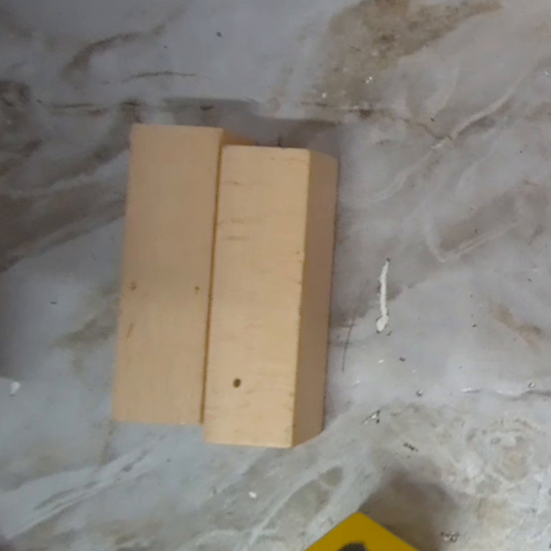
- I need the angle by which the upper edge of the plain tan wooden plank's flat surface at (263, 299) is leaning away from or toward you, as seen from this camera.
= 3 degrees toward me
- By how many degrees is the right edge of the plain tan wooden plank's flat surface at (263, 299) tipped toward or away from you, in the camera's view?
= 35 degrees toward me
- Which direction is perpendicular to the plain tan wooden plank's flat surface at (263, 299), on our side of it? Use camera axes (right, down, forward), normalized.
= [-0.56, 0.01, -0.83]
